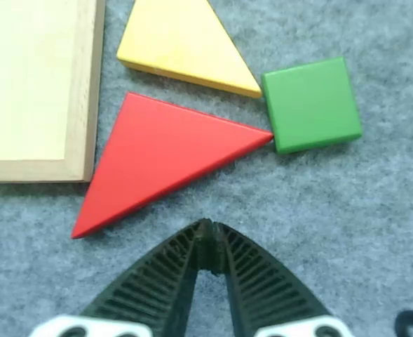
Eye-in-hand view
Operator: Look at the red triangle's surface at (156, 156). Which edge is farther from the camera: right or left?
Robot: left
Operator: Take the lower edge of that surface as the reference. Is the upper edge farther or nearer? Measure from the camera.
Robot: farther
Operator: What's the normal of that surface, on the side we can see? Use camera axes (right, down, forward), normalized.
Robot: [-0.18, -0.18, -0.97]
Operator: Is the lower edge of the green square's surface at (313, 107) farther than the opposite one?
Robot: no
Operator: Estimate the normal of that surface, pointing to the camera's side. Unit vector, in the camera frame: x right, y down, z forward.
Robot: [-0.16, -0.14, -0.98]
